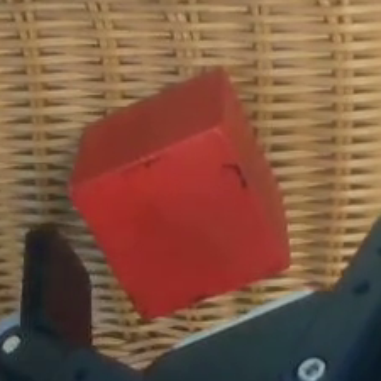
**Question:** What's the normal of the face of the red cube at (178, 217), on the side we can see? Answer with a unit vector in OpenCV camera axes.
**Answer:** [-0.01, 0.45, -0.89]

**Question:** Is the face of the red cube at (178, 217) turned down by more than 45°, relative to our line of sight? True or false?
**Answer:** false

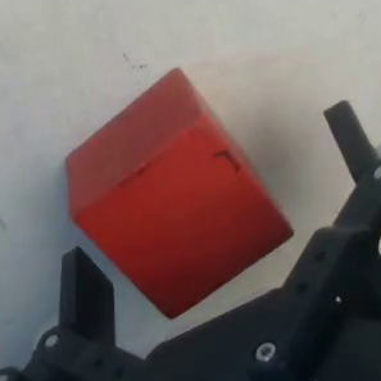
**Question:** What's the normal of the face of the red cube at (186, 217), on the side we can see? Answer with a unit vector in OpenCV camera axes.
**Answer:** [0.14, 0.40, -0.91]

